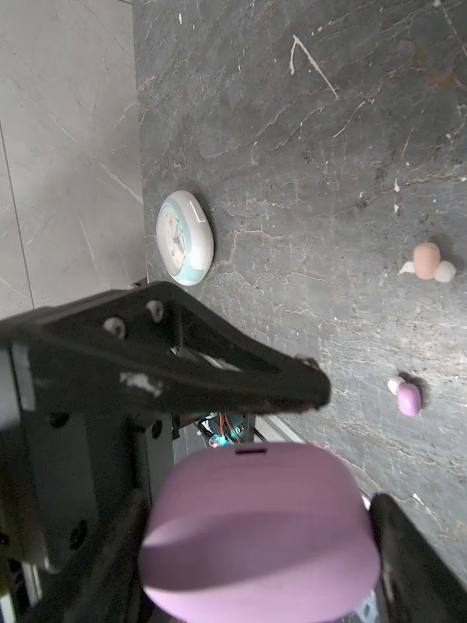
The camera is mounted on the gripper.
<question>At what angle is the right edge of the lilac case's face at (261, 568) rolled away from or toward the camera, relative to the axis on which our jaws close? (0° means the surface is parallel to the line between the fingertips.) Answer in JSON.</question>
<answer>{"direction": "toward", "degrees": 5}</answer>
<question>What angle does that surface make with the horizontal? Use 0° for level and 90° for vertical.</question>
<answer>48°</answer>
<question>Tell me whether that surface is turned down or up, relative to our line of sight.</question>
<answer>down</answer>
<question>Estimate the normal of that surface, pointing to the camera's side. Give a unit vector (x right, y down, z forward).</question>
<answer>[-0.14, 0.22, -0.96]</answer>
